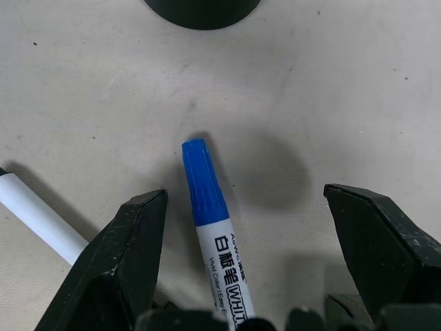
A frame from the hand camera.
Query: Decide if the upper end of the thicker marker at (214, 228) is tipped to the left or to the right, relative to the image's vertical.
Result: Left.
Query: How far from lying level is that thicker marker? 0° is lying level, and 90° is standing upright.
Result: 4°.
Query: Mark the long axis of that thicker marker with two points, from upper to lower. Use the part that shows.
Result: (191, 139) and (240, 328)
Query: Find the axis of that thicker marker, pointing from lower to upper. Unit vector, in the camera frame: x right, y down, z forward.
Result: [-0.26, -0.95, 0.15]
